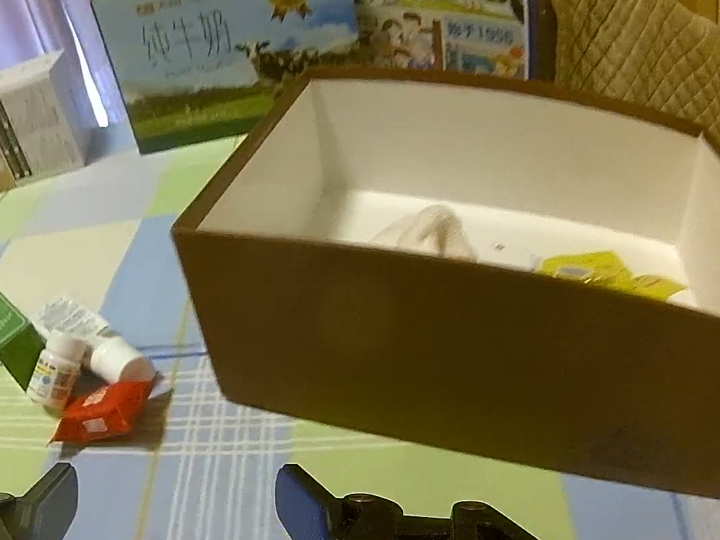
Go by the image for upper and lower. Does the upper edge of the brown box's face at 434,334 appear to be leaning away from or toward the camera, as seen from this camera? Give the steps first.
Normal (right, down, forward): x=-0.21, y=0.61, z=-0.76
Result: Toward the camera.
